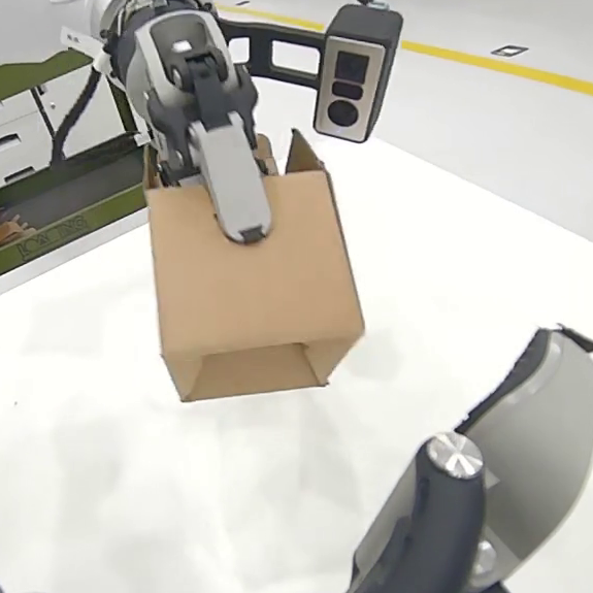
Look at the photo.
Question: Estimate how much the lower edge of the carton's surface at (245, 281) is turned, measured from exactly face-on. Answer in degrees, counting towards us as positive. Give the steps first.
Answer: Normal (right, down, forward): (0.14, -0.41, -0.90)
Result: 26

